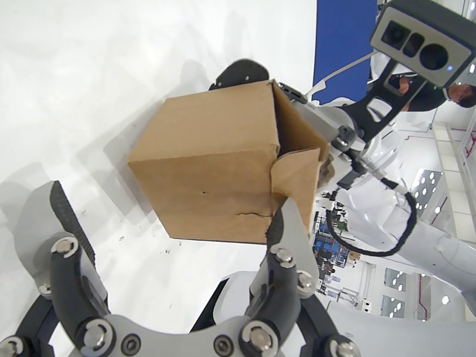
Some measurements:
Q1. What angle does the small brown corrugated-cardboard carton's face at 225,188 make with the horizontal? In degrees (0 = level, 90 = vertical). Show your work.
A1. Normal (right, down, forward): [-0.02, 0.67, -0.74]
Up: [0.91, 0.17, -0.39]
Result: 68°

